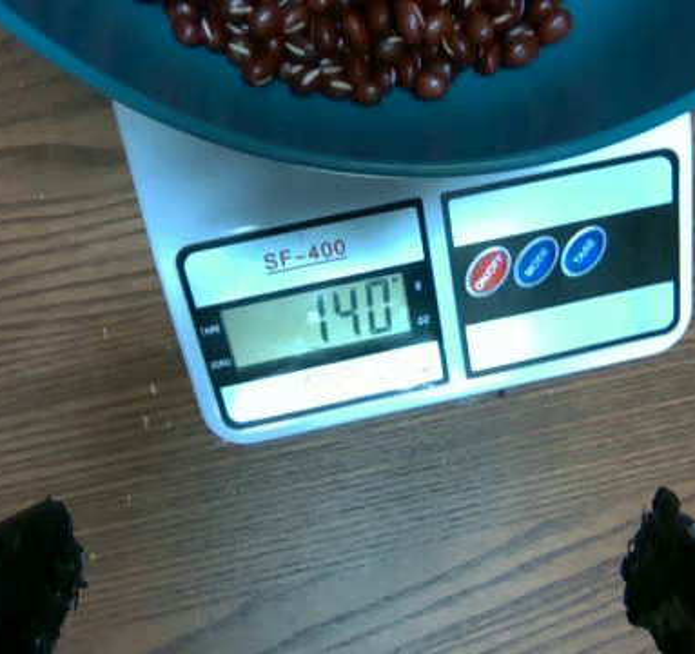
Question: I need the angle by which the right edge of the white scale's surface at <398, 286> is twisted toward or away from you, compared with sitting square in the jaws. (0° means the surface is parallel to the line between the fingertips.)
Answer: away by 6 degrees

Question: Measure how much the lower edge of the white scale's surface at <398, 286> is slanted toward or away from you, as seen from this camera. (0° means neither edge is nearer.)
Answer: away by 14 degrees

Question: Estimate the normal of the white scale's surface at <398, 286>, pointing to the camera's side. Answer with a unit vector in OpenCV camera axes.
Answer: x=0.07, y=0.30, z=-0.95

